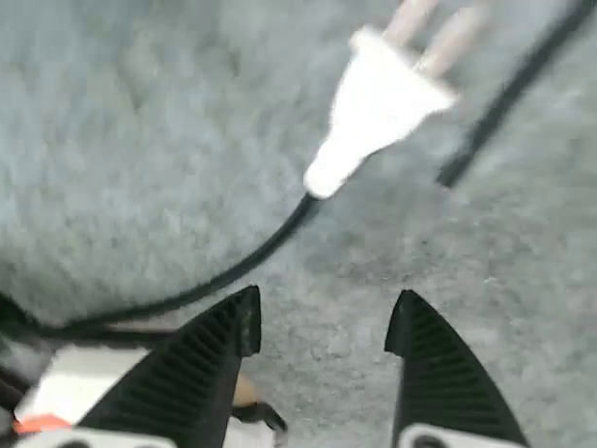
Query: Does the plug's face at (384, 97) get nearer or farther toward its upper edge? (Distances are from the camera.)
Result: Nearer.
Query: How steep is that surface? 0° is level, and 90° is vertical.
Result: 0°.
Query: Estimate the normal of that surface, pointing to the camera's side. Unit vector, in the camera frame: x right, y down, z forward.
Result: (-0.04, 0.56, -0.82)
